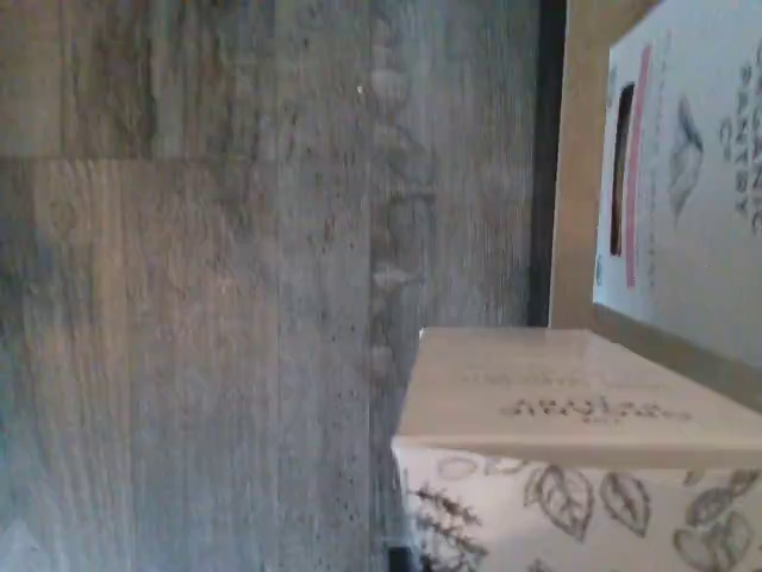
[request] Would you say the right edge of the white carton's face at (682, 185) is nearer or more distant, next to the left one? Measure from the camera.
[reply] Nearer
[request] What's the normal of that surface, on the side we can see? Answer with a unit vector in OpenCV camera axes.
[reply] [-1.00, -0.01, 0.04]
